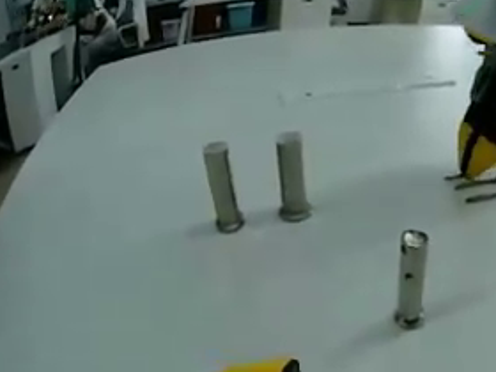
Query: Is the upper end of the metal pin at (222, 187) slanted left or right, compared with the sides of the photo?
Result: Left
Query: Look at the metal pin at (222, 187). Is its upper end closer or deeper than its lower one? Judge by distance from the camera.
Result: Closer
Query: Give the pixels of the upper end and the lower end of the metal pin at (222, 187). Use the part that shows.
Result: (214, 142) and (232, 232)
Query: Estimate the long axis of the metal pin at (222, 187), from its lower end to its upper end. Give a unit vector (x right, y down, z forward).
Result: (-0.16, -0.86, -0.49)
